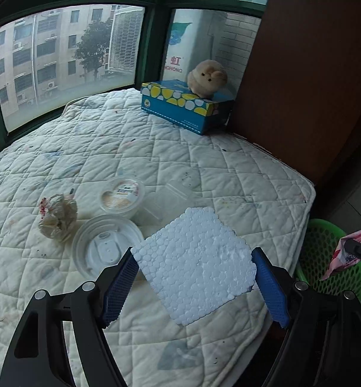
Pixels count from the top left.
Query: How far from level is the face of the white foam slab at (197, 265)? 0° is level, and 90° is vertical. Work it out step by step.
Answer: Normal (right, down, forward): x=-0.01, y=-0.59, z=-0.81
Up: x=0.12, y=-0.67, z=-0.73
Result: 10 deg
